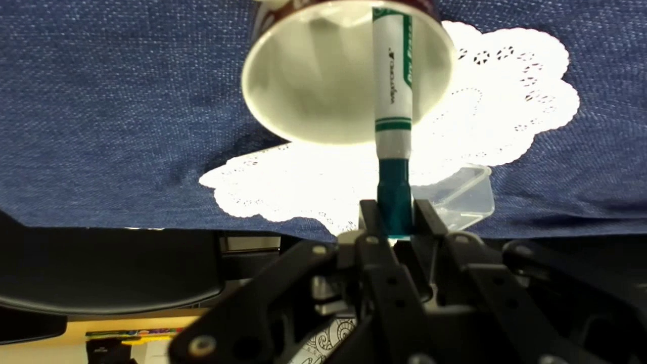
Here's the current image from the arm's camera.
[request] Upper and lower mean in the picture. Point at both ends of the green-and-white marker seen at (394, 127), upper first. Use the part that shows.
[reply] (393, 6) and (394, 237)
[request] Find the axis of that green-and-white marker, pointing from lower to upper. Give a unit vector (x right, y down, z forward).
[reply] (-0.02, -1.00, -0.05)
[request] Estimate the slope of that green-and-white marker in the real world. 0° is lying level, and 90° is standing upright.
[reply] 60 degrees
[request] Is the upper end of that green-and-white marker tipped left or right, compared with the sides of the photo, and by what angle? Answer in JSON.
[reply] {"direction": "none", "degrees": 0}
